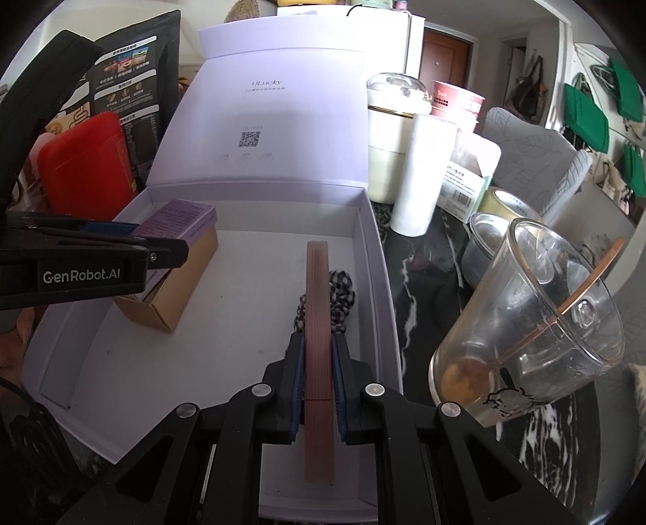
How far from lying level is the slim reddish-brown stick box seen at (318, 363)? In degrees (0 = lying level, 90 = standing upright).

5 degrees

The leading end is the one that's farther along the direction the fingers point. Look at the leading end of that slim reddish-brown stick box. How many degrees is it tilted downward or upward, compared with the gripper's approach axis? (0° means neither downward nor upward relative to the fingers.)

37 degrees upward

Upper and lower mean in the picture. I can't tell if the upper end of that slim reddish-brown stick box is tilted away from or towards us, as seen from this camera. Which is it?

away from us

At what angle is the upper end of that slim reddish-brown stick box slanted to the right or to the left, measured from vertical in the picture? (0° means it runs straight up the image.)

0 degrees

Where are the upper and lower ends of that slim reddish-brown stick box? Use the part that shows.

(318, 241) and (318, 483)

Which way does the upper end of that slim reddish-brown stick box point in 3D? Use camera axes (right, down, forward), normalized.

[-0.01, -0.76, 0.65]

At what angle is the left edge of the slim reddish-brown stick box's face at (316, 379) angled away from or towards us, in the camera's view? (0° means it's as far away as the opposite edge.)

0 degrees

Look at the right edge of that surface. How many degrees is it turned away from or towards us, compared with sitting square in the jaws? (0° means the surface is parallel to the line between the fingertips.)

0 degrees

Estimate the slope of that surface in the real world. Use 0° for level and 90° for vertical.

7 degrees

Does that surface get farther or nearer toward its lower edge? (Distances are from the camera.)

nearer

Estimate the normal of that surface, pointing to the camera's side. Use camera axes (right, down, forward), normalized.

[0.02, -0.65, -0.76]

